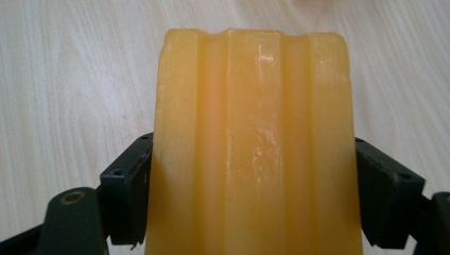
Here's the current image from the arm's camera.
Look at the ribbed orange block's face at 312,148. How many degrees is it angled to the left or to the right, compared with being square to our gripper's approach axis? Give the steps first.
Normal (right, down, forward): [0.00, -0.15, -0.99]
Fingers: [-0.01, -0.31, 0.95]
Result: 0 degrees.
